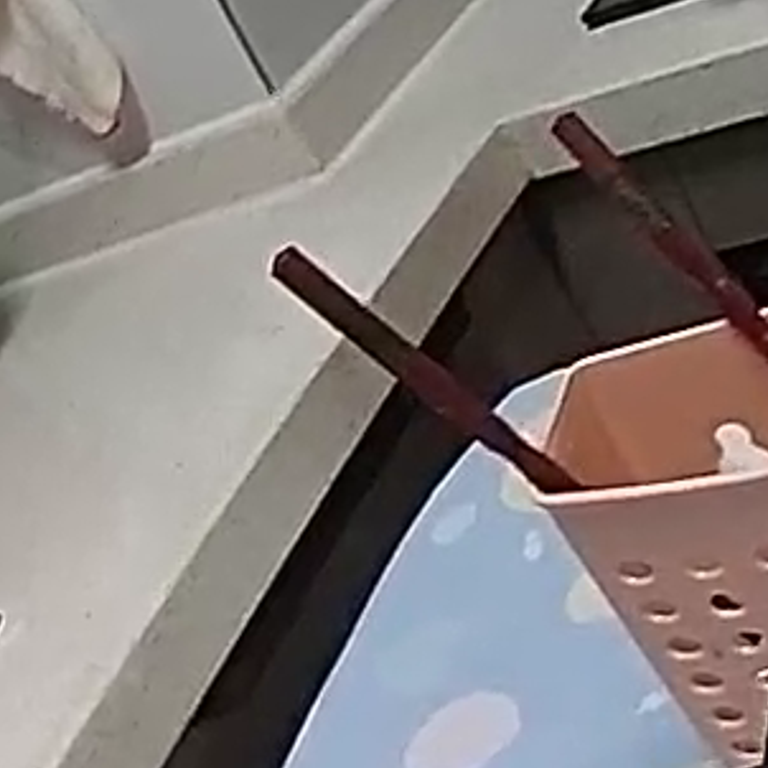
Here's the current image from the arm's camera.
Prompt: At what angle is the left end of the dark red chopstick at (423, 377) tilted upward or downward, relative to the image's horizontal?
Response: 39° upward

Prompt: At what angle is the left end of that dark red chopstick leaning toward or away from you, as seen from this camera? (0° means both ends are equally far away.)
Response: 15° toward me

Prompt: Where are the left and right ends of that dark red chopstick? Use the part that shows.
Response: (274, 255) and (574, 496)

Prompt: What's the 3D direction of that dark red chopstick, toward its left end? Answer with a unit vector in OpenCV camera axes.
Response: x=-0.76, y=-0.60, z=-0.24

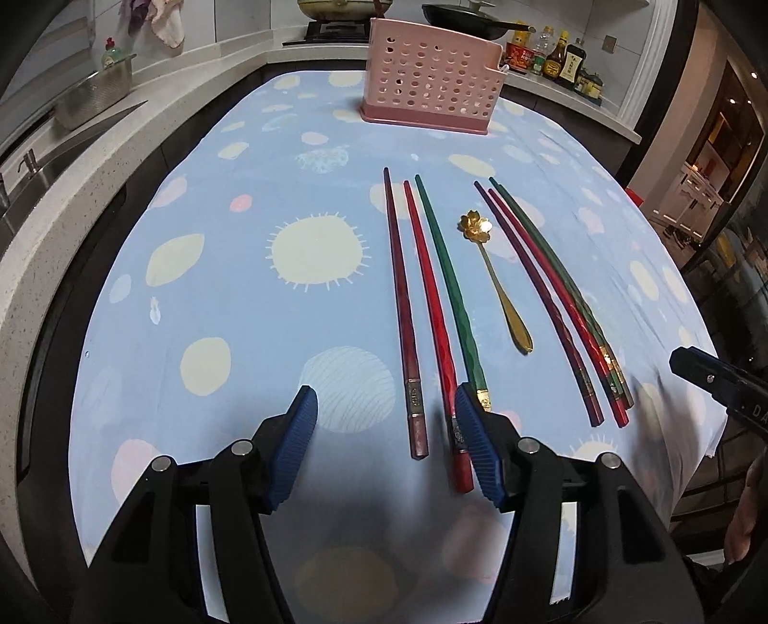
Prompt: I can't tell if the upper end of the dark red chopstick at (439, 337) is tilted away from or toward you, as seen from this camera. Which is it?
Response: away from me

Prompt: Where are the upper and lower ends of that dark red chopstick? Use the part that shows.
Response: (406, 181) and (462, 493)

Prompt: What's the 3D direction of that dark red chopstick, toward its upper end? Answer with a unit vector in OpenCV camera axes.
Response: x=-0.07, y=-0.84, z=0.54

